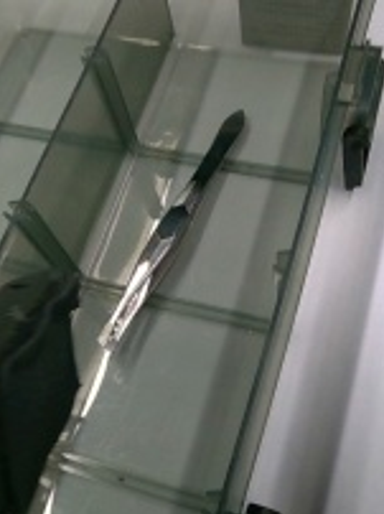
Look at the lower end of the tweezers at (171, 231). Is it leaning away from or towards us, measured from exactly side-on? Towards us.
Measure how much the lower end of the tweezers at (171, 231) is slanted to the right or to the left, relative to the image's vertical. To the left by 30 degrees.
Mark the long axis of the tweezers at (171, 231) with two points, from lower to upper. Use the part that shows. (104, 348) and (240, 110)
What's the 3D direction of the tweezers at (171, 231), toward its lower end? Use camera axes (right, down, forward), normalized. (-0.46, 0.83, -0.30)
